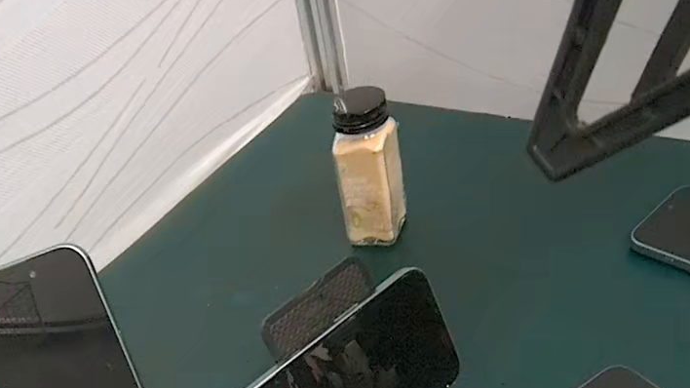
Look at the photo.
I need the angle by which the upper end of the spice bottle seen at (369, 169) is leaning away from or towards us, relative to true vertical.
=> Away by 2 deg.
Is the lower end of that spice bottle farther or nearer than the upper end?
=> Farther.
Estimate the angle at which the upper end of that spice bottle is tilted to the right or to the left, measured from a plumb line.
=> Right by 2 deg.
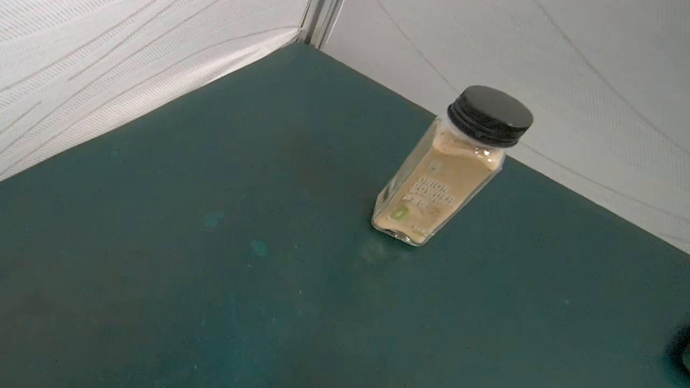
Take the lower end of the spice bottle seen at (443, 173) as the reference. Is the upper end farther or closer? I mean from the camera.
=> Closer.
